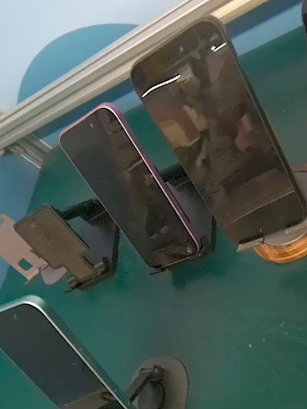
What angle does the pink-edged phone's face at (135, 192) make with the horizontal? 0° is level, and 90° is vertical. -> 65 deg
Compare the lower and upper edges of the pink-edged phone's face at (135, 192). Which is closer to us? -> the upper edge
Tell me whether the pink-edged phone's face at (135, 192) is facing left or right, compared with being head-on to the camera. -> left
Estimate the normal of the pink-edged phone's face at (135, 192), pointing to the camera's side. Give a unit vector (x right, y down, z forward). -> [-0.38, 0.50, -0.78]
